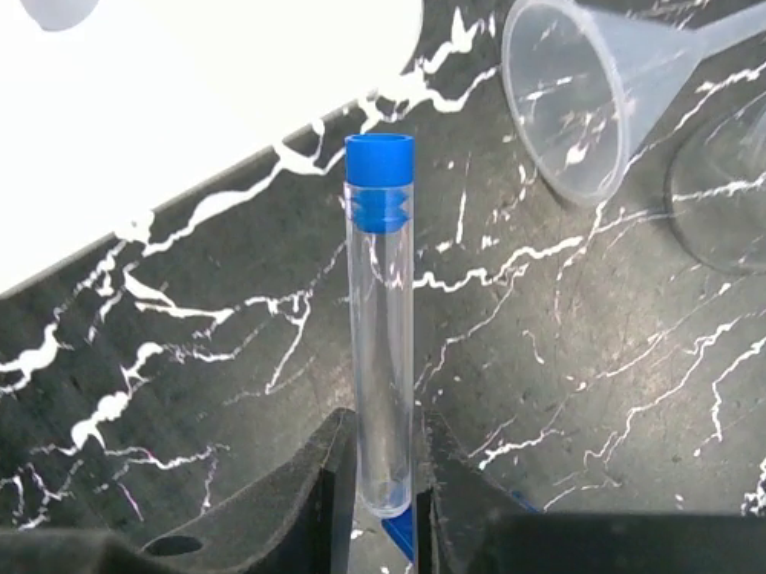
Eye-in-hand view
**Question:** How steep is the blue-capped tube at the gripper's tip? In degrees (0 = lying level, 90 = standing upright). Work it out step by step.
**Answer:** Ends: upper (377, 135); lower (389, 518)
Axis, lower to upper (right, down, forward): [-0.03, -0.92, -0.40]
Up: [-0.12, 0.04, -0.99]
Result: 21°

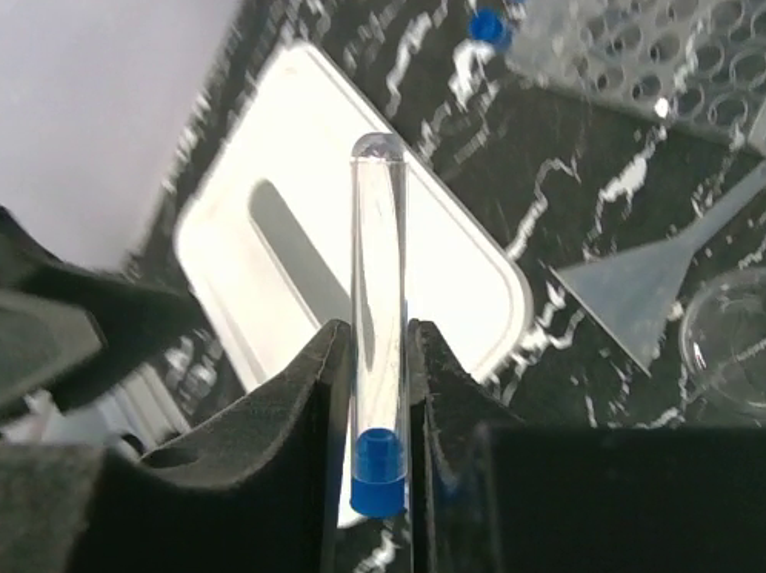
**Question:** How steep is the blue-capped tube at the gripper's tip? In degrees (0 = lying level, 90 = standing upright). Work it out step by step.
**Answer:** Ends: lower (379, 516); upper (380, 134)
Axis, upper to lower (right, down, forward): [0.00, 0.97, 0.24]
Up: [-0.67, -0.05, -0.74]
Result: 13°

